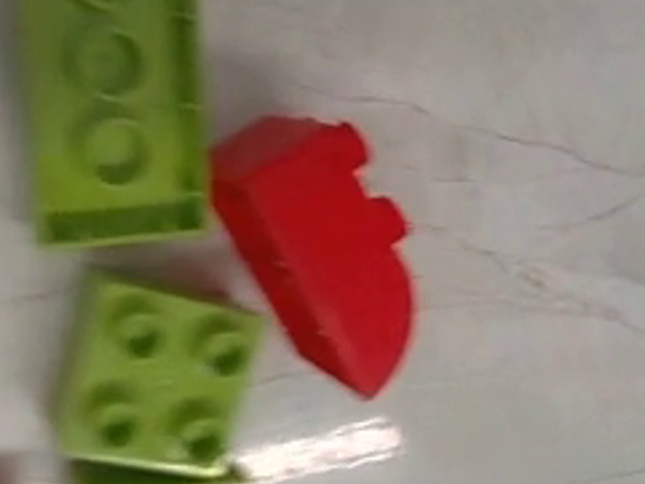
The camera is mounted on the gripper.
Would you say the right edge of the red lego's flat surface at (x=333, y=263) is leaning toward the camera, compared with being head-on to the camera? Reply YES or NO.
NO
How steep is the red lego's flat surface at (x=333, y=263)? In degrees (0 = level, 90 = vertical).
3 degrees.
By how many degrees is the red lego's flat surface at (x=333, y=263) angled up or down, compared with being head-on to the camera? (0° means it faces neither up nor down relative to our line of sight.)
9 degrees down.
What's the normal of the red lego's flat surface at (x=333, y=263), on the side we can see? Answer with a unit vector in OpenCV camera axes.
(0.45, 0.12, -0.89)
